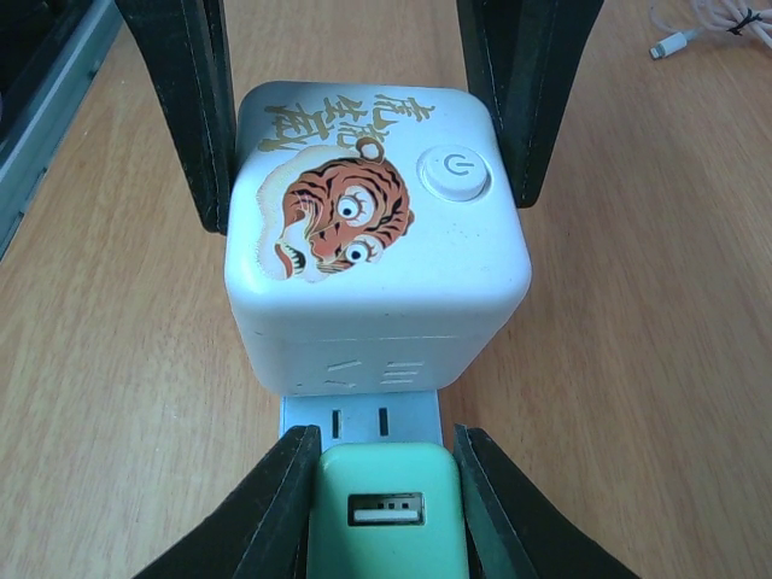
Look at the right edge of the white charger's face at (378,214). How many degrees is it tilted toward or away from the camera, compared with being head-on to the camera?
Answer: 7° away
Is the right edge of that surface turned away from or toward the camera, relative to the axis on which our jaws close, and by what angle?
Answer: 6° away
